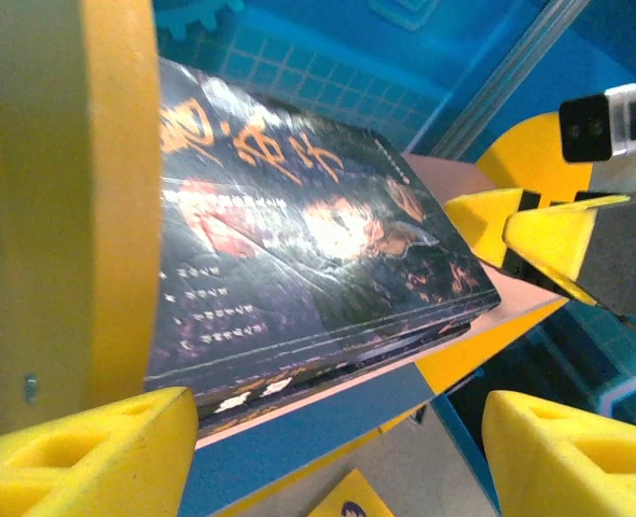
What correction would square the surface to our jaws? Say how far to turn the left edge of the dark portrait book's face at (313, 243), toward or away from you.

Turn it 35 degrees away from me

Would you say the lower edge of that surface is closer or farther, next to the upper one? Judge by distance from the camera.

Closer

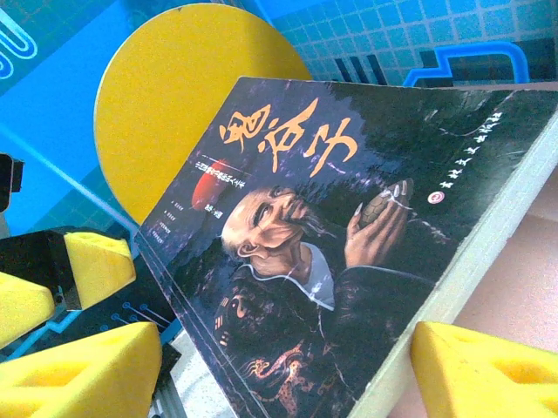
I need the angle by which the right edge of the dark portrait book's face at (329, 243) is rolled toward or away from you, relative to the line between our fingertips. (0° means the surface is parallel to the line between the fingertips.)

35 degrees toward me

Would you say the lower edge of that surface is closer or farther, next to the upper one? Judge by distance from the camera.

Closer

